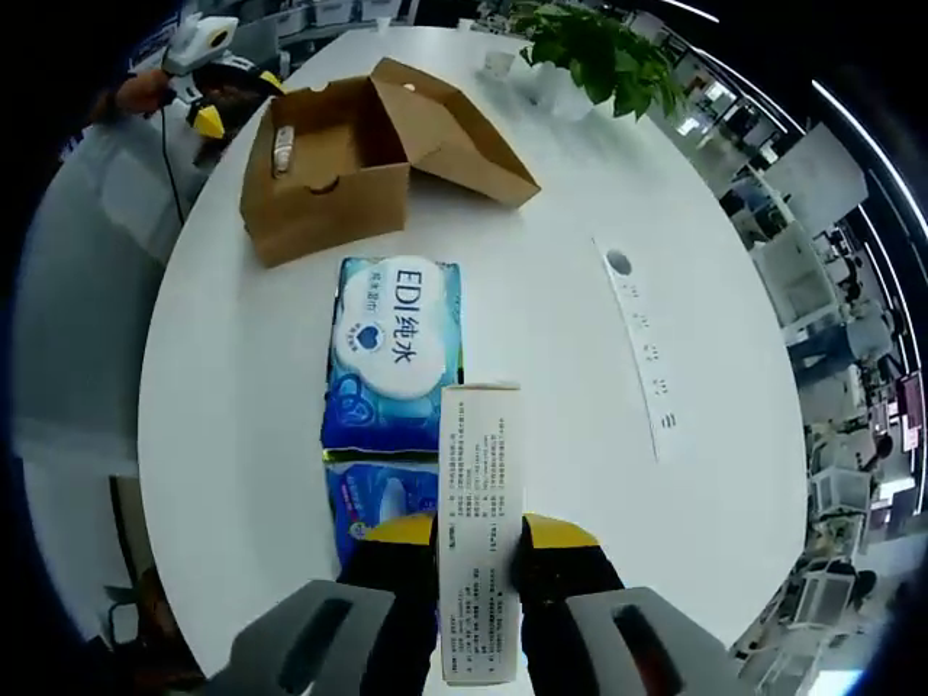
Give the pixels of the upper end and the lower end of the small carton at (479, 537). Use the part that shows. (482, 384) and (476, 685)
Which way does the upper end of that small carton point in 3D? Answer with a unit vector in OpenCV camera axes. (0.03, -0.92, 0.39)
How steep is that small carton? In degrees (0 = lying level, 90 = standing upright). 1 degree
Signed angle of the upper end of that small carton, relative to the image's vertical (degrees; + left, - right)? -1
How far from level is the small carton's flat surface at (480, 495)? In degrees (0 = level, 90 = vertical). 12 degrees
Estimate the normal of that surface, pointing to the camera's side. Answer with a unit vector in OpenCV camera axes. (-0.02, -0.40, -0.91)
